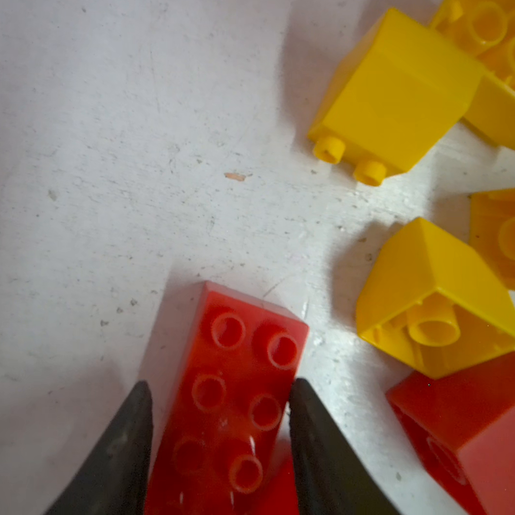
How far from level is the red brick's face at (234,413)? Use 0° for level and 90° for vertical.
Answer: 3 degrees
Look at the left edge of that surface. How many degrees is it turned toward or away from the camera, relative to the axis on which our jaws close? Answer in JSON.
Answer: {"direction": "toward", "degrees": 2}
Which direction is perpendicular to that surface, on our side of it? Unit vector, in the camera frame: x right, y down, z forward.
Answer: (0.17, 0.05, -0.98)
